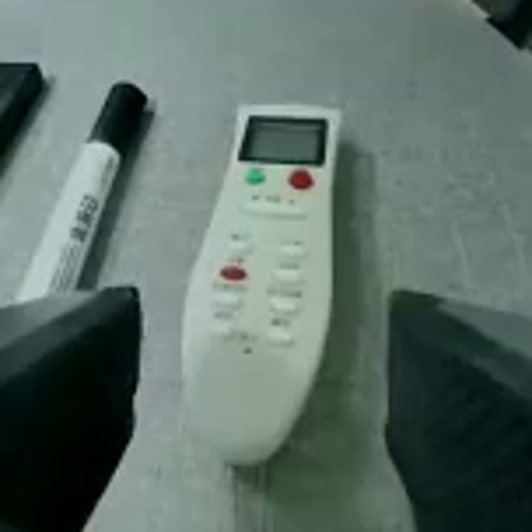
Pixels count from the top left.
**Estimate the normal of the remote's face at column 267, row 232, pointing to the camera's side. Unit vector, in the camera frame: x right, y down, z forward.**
x=-0.06, y=-0.55, z=-0.83

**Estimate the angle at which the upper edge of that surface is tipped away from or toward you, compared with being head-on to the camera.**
37 degrees away from me

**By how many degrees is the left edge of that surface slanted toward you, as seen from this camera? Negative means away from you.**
-4

